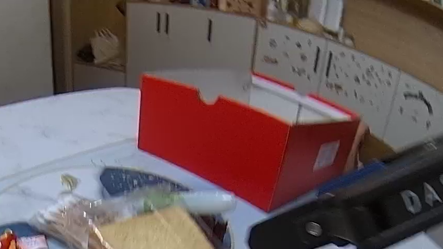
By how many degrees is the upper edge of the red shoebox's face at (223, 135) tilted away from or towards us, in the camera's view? 10° towards
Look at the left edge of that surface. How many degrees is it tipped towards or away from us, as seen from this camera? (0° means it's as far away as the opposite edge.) 34° away
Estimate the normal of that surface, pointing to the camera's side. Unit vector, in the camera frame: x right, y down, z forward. (-0.56, 0.13, -0.82)
